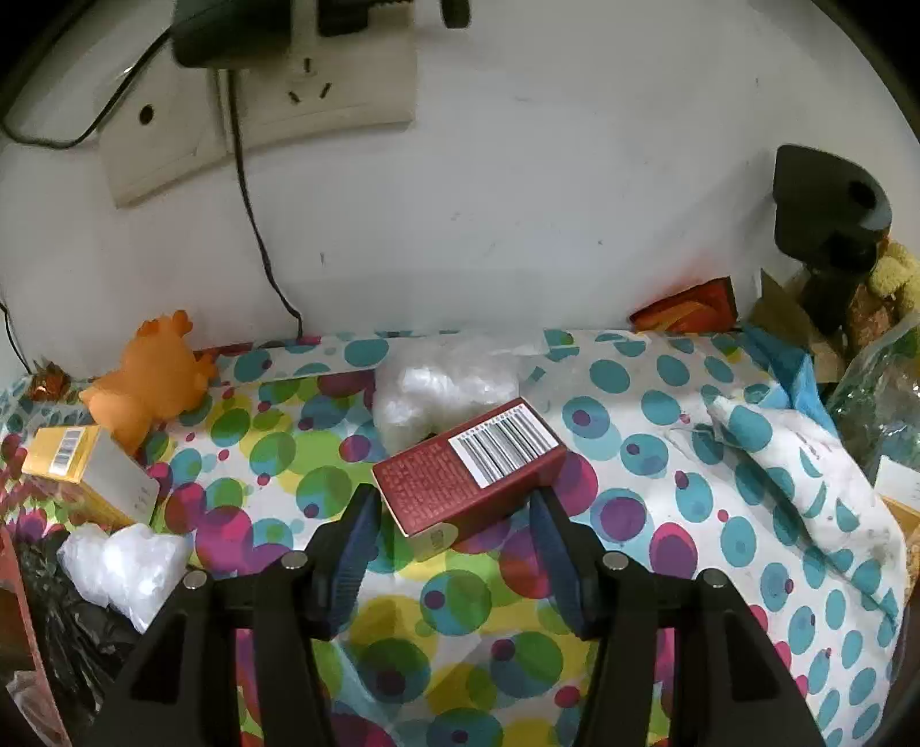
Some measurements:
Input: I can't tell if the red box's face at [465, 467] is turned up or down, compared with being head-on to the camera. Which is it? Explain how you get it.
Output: Normal (right, down, forward): [-0.02, -0.68, -0.73]
Result: Up.
